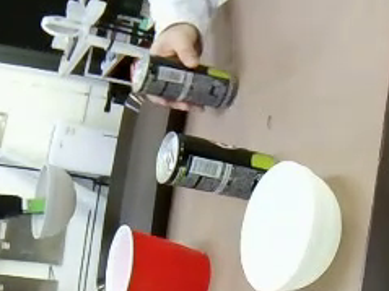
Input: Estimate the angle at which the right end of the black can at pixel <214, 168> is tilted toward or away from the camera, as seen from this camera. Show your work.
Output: Ends: right <272, 179>; left <157, 157>
Axis, left to right (right, down, forward): (0.93, 0.20, 0.30)
Result: Away from the camera by 20°.
